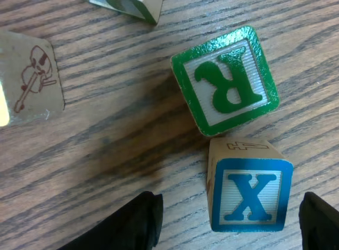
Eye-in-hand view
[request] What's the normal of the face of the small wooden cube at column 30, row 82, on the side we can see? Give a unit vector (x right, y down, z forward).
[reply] x=0.99, y=-0.07, z=-0.12
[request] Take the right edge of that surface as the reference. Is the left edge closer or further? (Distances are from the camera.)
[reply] Closer
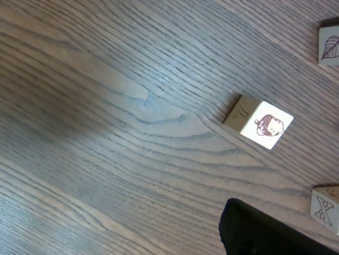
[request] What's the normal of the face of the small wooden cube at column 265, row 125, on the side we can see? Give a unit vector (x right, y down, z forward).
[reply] x=0.28, y=0.27, z=-0.92
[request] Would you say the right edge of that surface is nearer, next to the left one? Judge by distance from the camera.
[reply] No
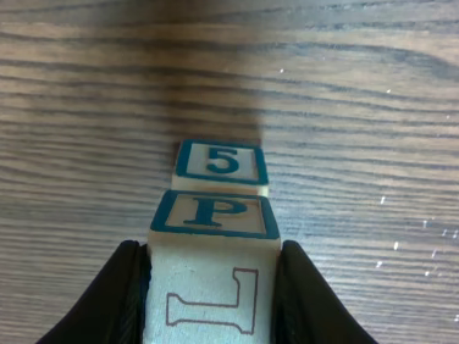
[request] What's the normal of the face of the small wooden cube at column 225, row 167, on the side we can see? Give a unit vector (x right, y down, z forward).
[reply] x=0.13, y=-0.88, z=-0.46
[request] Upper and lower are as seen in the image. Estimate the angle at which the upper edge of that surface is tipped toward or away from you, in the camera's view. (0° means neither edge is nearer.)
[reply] 63° away
